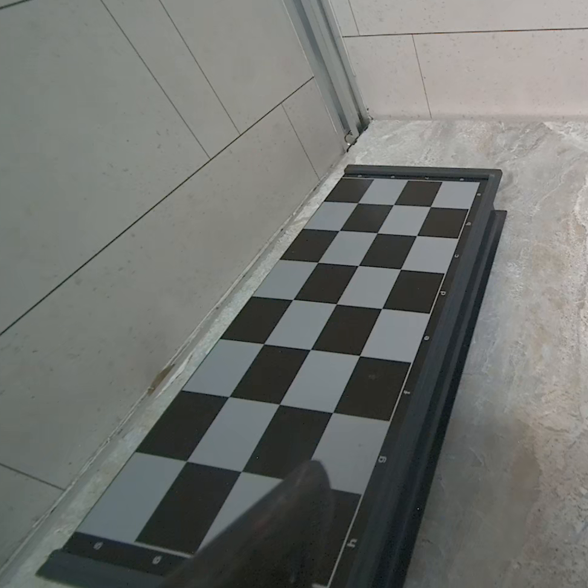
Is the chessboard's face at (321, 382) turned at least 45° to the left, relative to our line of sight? No.
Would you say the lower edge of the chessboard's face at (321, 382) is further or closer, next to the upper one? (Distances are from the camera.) Closer.
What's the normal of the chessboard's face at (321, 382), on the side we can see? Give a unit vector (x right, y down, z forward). (-0.45, -0.62, -0.65)
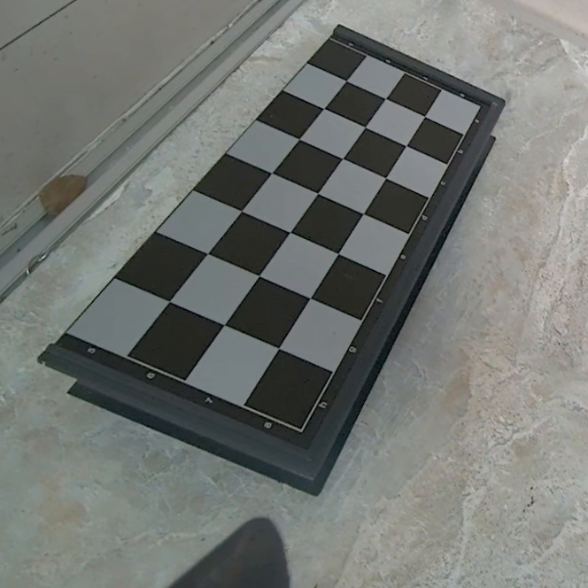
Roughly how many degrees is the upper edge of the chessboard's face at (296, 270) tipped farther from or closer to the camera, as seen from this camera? 29° farther.
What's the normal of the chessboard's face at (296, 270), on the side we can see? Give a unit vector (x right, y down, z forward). (-0.10, -0.45, -0.89)
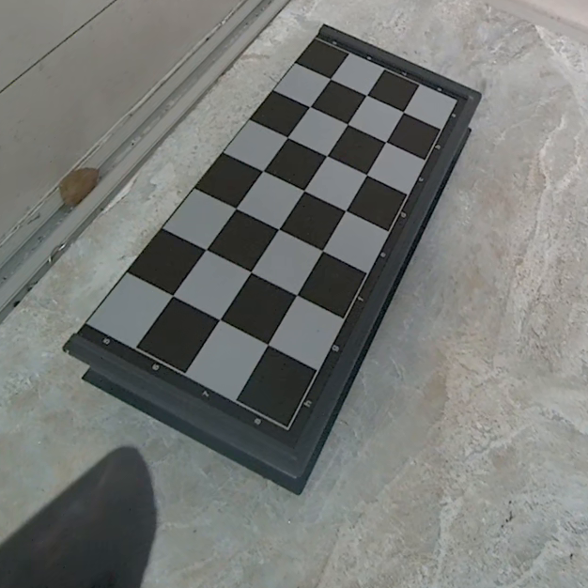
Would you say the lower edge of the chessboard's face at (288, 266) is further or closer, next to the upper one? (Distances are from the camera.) Closer.
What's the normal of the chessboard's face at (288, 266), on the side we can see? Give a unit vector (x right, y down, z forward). (-0.04, -0.41, -0.91)
